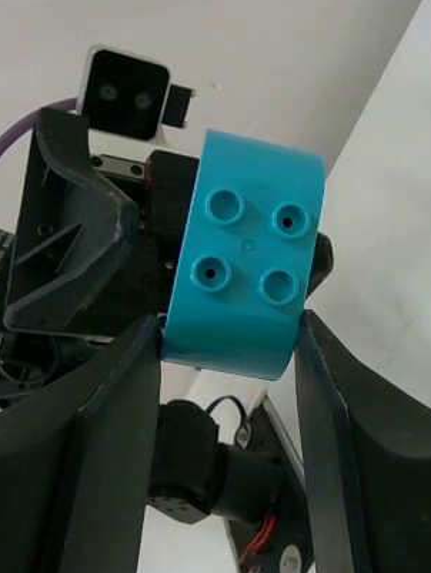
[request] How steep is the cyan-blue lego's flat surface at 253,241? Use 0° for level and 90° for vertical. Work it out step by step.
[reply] Normal (right, down, forward): [0.07, -0.14, -0.99]
Up: [-0.88, -0.37, -0.31]
Result: 73°
